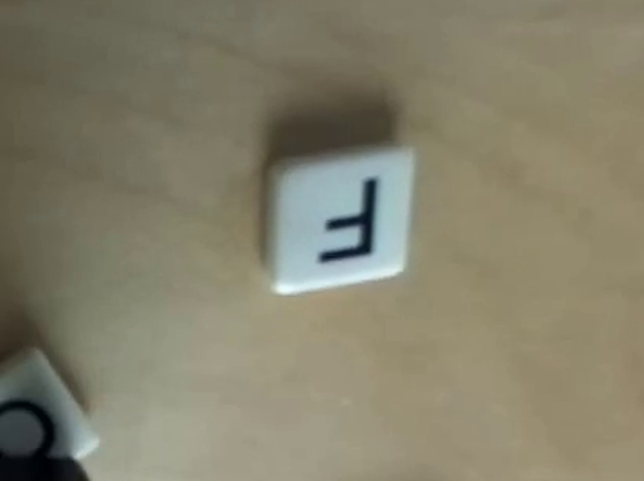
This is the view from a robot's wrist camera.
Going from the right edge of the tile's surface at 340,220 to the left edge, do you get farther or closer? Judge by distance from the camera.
Closer.
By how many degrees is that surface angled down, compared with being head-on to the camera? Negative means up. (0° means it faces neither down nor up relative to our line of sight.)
18
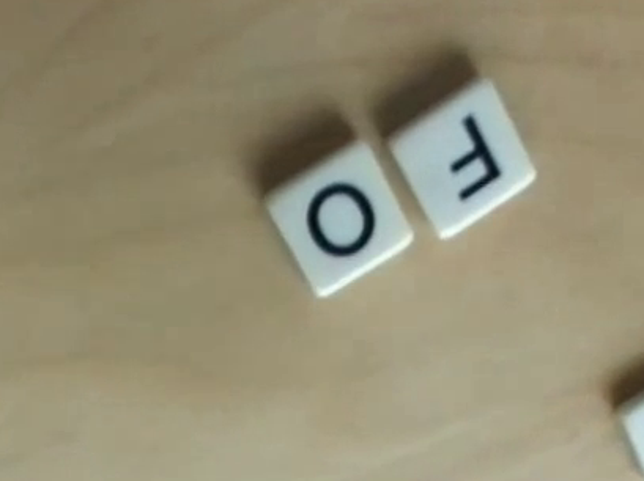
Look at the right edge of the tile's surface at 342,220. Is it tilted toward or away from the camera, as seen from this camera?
Away.
